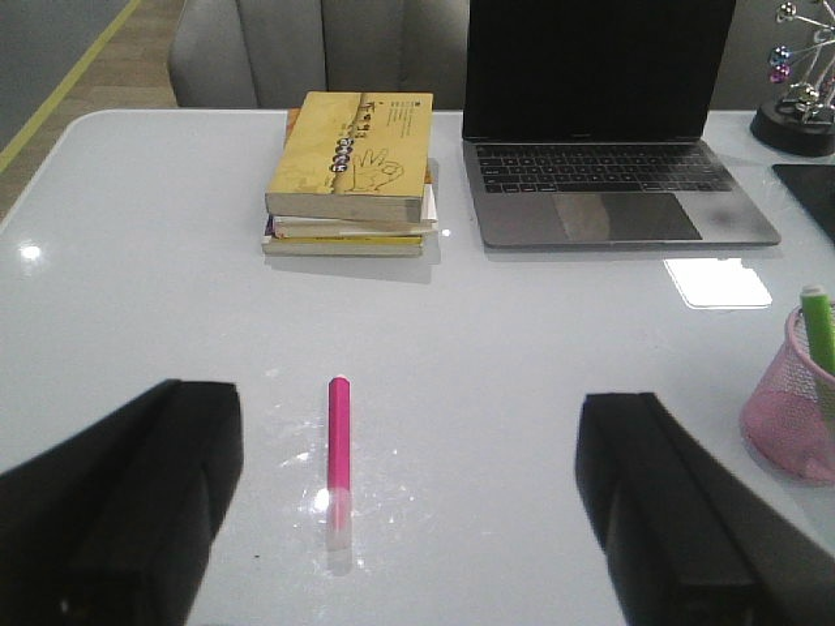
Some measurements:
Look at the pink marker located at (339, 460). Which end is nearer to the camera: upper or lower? The lower end.
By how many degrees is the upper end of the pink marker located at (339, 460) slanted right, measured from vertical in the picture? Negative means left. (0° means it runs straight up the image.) 0
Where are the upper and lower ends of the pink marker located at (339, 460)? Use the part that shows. (339, 377) and (339, 549)
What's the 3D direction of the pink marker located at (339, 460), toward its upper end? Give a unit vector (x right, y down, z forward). (-0.08, -0.80, 0.60)
